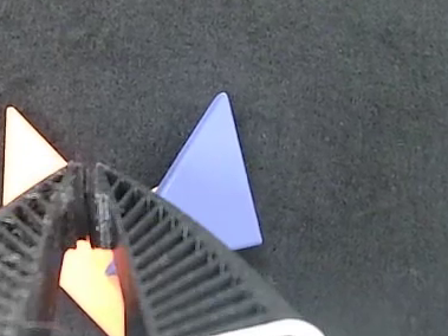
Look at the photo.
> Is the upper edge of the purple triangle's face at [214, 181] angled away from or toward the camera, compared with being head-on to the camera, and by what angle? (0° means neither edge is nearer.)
away by 8°
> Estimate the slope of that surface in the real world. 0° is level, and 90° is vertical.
1°
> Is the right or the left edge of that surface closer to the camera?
left
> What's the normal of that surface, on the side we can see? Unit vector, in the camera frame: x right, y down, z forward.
(0.37, -0.15, -0.92)
